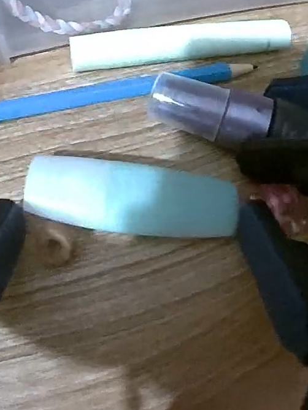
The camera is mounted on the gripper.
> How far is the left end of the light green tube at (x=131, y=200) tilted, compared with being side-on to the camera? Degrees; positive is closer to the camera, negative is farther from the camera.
1
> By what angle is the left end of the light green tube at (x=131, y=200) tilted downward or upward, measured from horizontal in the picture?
8 degrees up
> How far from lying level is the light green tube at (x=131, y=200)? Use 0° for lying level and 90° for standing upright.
0 degrees
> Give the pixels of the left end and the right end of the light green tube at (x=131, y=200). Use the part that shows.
(x=24, y=183) and (x=239, y=212)
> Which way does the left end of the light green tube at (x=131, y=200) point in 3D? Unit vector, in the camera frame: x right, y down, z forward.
(-0.99, -0.13, -0.08)
